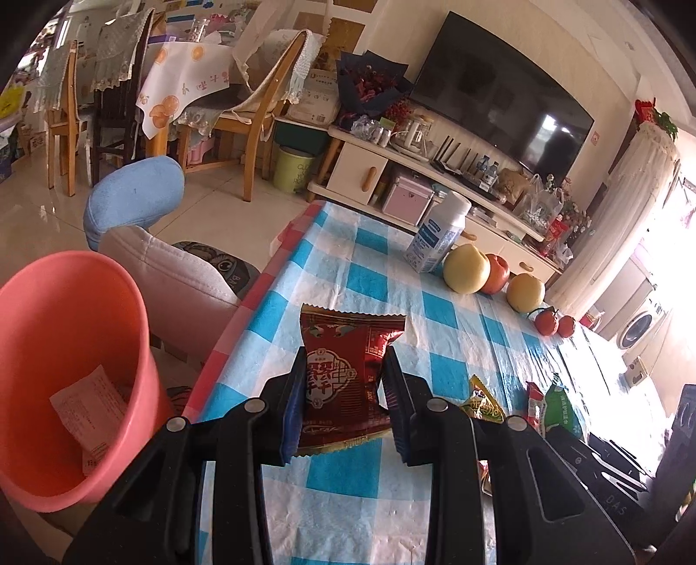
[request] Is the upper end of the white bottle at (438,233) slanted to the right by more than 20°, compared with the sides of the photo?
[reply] Yep
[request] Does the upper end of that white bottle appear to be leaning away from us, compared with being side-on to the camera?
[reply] Nope
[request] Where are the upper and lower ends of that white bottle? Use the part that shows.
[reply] (462,195) and (414,270)
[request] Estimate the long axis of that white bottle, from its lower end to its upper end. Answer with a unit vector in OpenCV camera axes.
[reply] [0.38, -0.73, -0.56]
